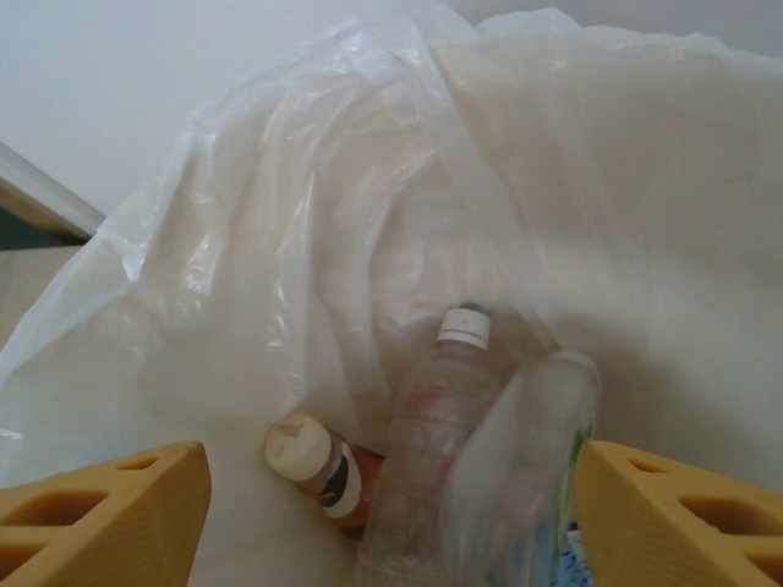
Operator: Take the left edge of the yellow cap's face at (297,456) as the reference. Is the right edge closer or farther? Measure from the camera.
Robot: Farther
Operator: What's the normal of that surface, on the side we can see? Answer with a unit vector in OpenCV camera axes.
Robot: [0.34, 0.04, -0.94]
